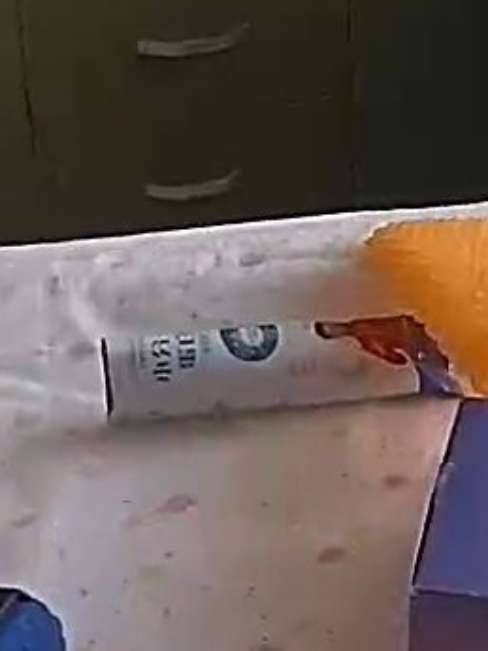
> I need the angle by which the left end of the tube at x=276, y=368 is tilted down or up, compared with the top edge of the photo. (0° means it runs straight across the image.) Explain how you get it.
Ends: left x=101, y=380; right x=452, y=355
Result: Down by 4°
